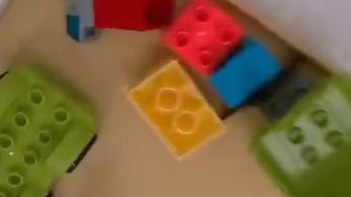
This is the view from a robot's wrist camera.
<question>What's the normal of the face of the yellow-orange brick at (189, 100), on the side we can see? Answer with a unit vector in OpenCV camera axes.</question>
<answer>[-0.08, 0.31, -0.95]</answer>
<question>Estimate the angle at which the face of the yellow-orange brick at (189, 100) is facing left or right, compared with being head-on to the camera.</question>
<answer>Left by 3 degrees</answer>
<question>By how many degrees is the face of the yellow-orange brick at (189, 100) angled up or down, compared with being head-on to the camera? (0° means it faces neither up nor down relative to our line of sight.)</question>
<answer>Down by 18 degrees</answer>
